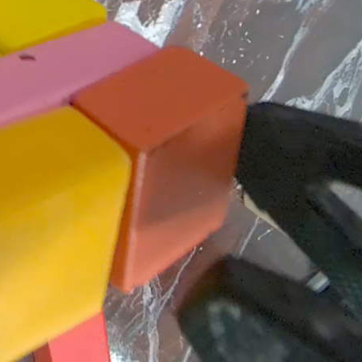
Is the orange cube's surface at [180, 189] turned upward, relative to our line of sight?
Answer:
No
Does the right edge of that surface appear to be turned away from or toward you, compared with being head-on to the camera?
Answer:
Away from me
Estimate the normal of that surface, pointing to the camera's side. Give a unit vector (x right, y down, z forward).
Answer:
(0.78, 0.51, -0.37)
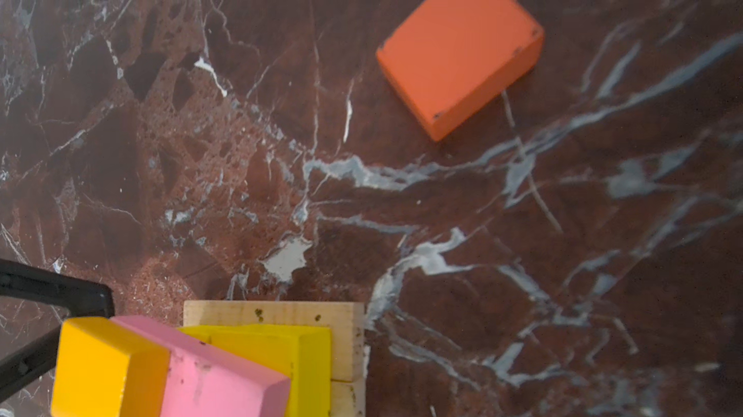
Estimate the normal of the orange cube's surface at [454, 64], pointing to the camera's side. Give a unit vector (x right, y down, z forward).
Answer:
(-0.24, -0.23, -0.94)
